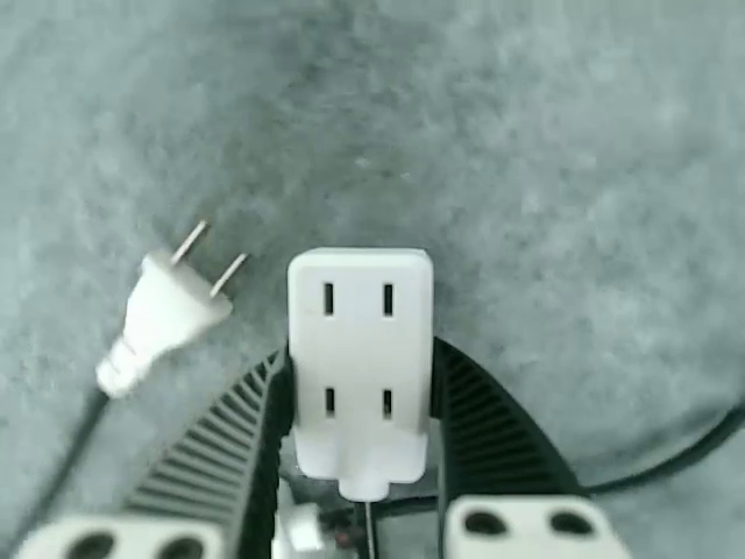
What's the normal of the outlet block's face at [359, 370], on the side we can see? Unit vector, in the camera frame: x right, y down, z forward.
(-0.09, 0.23, -0.97)
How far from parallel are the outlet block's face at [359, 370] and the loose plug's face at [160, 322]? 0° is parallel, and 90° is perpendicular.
6 degrees
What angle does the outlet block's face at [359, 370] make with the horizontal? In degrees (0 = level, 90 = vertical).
6 degrees
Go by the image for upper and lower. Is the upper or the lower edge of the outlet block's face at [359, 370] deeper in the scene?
The lower edge
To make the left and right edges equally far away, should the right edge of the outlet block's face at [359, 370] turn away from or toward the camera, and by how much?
Turn it away from the camera by 7 degrees
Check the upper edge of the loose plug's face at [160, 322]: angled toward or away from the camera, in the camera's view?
Toward the camera
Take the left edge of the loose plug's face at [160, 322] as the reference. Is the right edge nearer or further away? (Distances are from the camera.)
Nearer
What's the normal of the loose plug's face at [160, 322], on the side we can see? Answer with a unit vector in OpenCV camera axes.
(-0.13, 0.14, -0.98)
